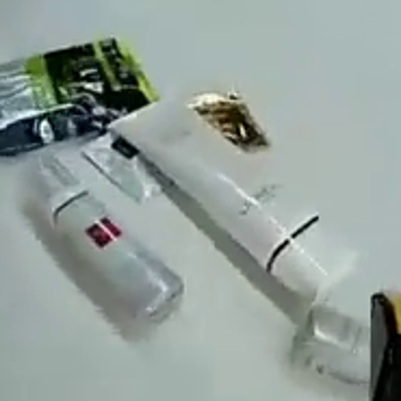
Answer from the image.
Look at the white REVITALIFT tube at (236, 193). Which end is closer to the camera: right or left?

The right end

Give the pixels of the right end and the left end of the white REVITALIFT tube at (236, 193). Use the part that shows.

(338, 284) and (134, 100)

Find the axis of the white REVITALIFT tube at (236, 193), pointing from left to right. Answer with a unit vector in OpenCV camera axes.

(0.61, 0.61, -0.51)

